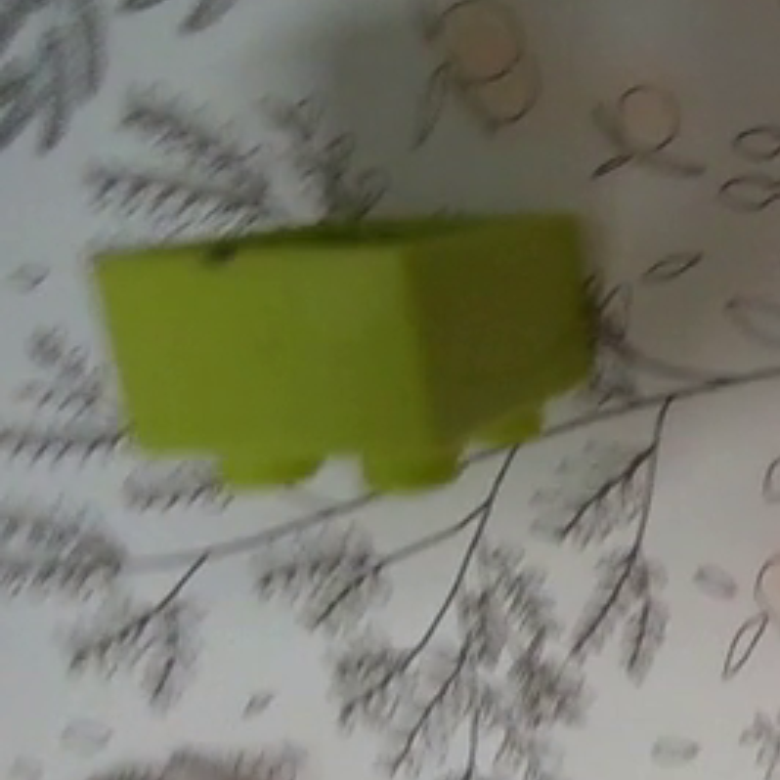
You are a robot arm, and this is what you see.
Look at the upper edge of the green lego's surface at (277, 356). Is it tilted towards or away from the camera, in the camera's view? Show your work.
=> Normal (right, down, forward): (-0.57, 0.26, -0.78)
Result: Towards the camera
